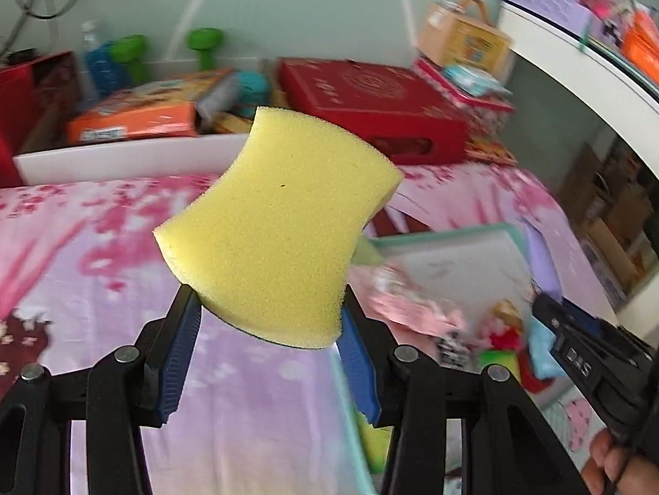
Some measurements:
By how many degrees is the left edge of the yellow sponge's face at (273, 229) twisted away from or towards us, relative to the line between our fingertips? 4 degrees towards us
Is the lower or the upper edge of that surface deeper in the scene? the upper edge
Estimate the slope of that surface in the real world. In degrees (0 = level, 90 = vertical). 14 degrees
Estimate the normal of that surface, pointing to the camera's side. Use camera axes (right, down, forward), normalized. [0.27, -0.39, -0.88]
